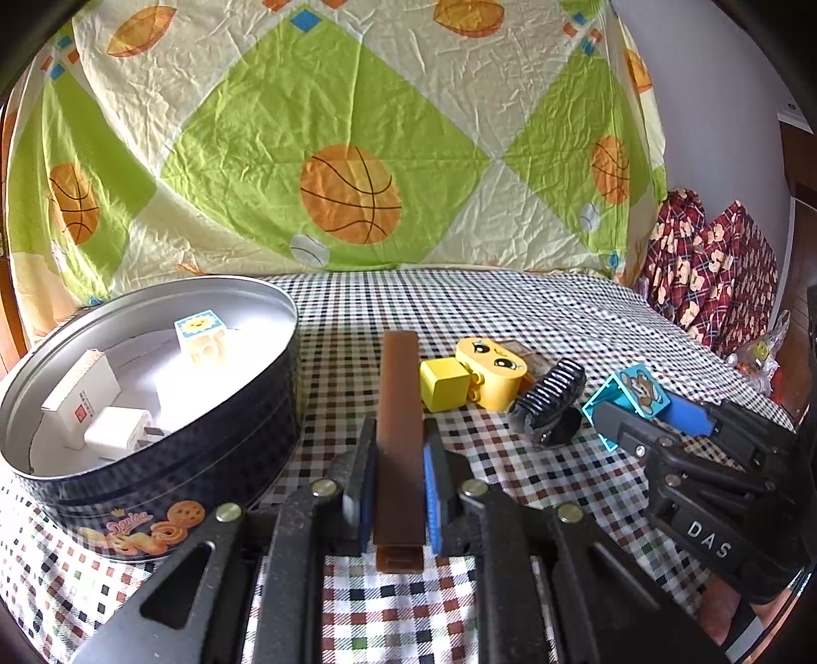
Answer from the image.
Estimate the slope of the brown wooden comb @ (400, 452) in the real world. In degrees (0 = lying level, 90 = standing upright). 21°
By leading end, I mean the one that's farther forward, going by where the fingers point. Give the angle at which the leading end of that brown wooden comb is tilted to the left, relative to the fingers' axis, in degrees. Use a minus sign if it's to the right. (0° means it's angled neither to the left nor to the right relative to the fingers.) 0
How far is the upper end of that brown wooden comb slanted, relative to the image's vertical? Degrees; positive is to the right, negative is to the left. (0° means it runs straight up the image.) 0
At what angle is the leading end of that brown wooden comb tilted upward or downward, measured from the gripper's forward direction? Up by 36°
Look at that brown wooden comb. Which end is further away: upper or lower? Upper
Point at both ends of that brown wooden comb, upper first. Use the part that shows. (400, 331) and (399, 572)
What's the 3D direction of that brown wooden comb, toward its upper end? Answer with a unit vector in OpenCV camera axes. x=-0.02, y=-0.74, z=0.67
